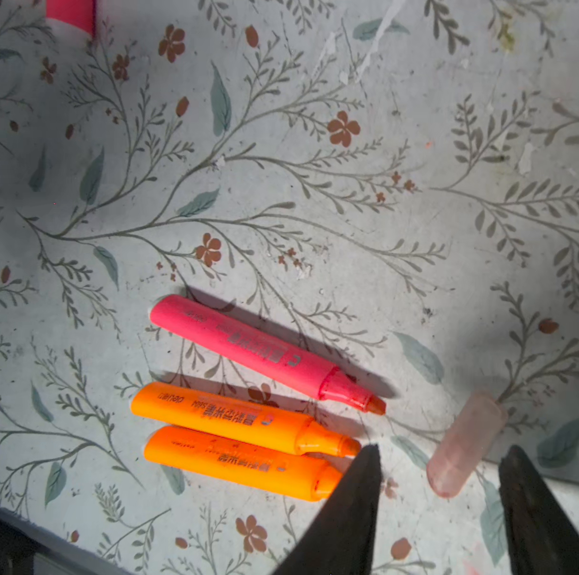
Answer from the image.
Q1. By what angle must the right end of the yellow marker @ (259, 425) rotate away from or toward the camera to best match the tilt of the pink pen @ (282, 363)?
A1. Turn it away from the camera by 8 deg.

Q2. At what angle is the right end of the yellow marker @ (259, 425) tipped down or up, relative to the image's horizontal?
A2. Down by 14 deg.

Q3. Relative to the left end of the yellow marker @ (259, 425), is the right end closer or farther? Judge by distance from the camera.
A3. Closer.

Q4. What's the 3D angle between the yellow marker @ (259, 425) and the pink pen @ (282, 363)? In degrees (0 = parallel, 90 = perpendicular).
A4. 12 deg.

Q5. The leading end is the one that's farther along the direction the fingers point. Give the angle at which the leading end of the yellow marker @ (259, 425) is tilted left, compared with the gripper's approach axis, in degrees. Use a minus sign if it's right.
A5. 75

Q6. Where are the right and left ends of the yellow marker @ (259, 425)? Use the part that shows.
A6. (359, 450) and (136, 394)

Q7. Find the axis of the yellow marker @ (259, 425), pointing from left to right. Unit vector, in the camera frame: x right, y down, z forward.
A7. (0.77, 0.10, -0.62)

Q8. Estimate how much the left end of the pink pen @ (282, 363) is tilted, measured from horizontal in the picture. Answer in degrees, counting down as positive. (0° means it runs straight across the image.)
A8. -24

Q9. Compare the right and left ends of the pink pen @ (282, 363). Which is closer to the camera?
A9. Right.

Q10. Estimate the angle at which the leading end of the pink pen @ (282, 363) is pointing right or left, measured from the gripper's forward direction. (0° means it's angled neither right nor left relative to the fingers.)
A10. Left by 71 deg.

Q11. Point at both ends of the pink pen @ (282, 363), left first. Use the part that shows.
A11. (154, 305) and (386, 409)

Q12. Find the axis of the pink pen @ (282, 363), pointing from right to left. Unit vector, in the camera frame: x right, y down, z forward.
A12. (-0.76, -0.31, 0.58)

